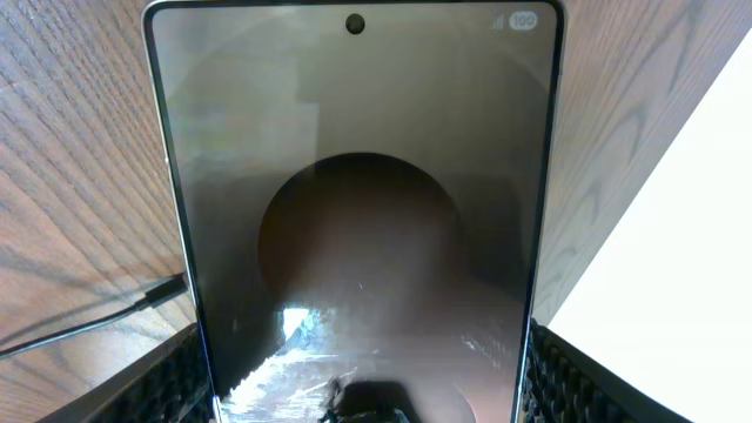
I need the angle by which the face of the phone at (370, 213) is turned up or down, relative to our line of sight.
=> 17 degrees down.
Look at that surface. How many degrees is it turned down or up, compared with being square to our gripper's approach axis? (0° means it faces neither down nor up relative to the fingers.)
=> 9 degrees up.
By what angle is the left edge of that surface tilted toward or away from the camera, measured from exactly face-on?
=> 1 degree away.
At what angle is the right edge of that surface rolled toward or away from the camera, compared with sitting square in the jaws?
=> 0 degrees.
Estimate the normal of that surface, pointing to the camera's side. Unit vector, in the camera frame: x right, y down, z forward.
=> [-0.01, 0.29, -0.96]
